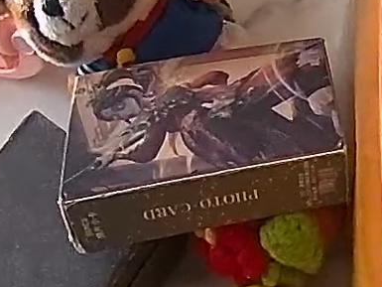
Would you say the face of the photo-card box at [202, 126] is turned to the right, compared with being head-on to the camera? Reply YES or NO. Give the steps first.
Normal (right, down, forward): (-0.16, -0.72, -0.67)
Result: NO

